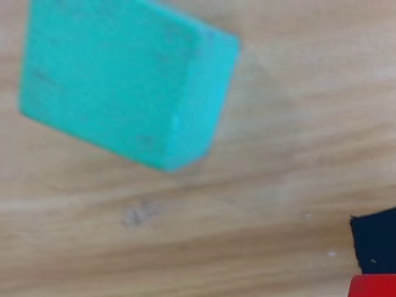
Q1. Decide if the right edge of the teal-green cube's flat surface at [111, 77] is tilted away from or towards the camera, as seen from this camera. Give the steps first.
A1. Normal (right, down, forward): (-0.30, 0.13, -0.94)
Result: towards the camera

